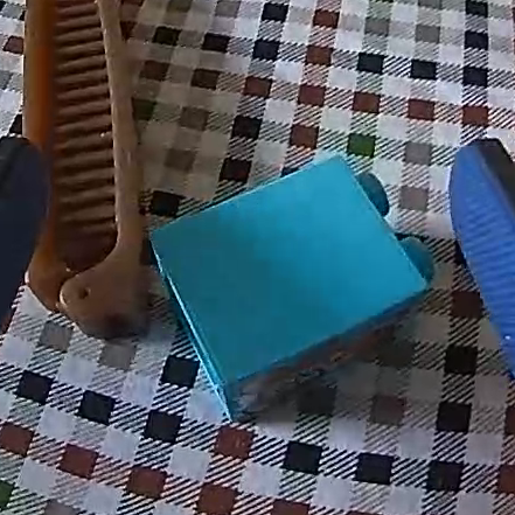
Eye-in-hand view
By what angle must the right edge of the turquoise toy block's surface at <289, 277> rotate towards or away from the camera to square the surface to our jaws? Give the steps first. Normal (right, down, forward): [-0.03, -0.41, -0.91]
Line between the fingertips: [1.00, 0.00, 0.02]
Result: turn it away from the camera by 3°
